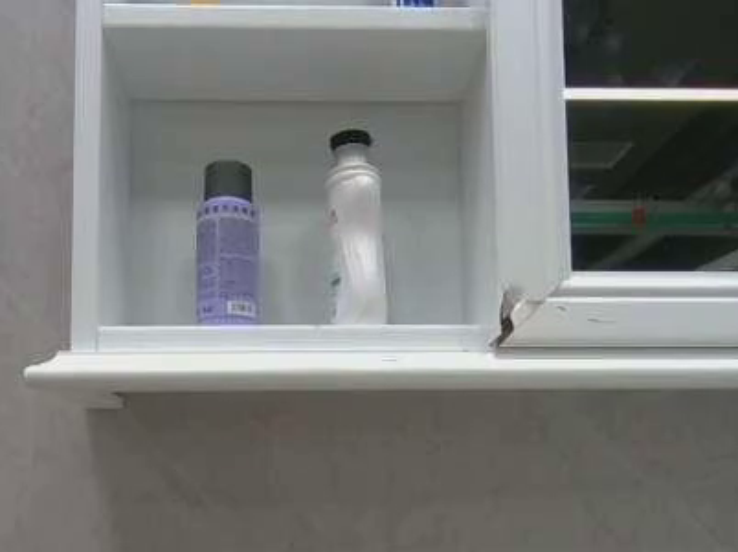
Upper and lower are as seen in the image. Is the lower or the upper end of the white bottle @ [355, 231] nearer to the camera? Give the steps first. Ends: upper [348, 130]; lower [362, 325]
Axis, lower to upper (right, down, forward): x=-0.08, y=-0.94, z=0.33
Result: The lower end.
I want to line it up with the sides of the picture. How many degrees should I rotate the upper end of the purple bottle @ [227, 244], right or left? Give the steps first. Ends: upper [228, 160]; lower [225, 324]
Result: Turn it 1° left.
